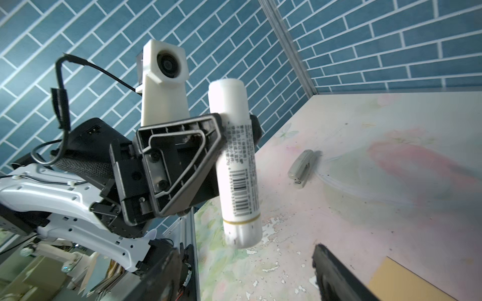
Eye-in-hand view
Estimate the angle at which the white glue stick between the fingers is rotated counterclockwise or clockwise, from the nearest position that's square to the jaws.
counterclockwise by 3°
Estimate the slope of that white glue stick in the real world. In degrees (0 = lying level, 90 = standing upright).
48°
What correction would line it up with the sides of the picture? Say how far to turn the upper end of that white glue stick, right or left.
turn it right by 3°
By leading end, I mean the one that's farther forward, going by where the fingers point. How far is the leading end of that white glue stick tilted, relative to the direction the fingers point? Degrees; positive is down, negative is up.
-68
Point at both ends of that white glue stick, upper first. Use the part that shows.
(231, 78) and (241, 248)
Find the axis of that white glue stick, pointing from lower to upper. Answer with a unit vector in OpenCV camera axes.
(-0.06, -1.00, -0.05)
